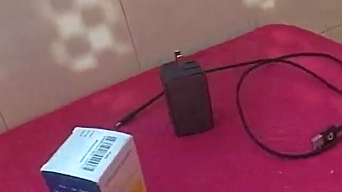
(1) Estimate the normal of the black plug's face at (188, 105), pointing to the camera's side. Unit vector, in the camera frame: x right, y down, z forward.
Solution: [0.15, 0.44, -0.89]
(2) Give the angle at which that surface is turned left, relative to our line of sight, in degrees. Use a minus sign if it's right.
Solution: -12
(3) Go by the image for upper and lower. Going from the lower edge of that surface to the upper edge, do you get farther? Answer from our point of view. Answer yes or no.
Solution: No
